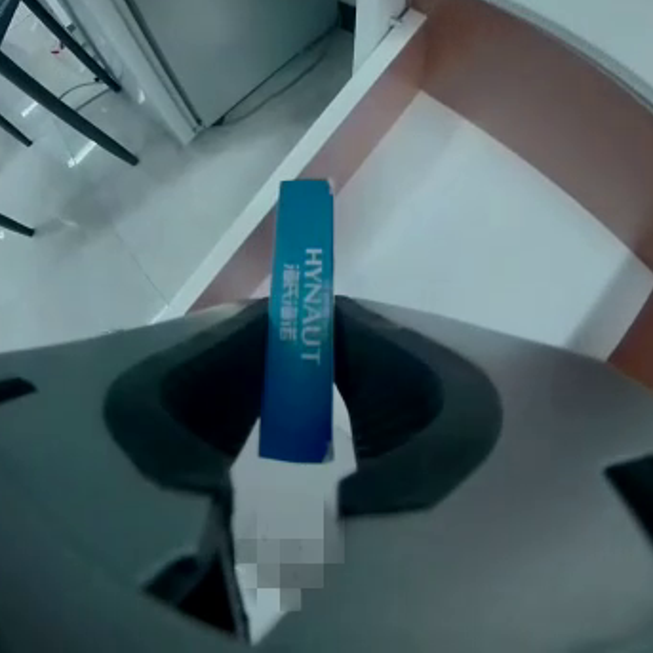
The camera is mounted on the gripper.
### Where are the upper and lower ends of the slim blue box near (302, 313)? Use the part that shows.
(306, 180) and (297, 463)

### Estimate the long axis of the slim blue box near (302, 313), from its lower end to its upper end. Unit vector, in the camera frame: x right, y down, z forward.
(0.01, -1.00, -0.06)

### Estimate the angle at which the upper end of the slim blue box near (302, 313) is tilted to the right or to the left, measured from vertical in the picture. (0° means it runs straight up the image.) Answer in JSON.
{"direction": "right", "degrees": 2}

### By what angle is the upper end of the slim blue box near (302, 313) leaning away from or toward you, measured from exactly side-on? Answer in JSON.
{"direction": "toward", "degrees": 2}

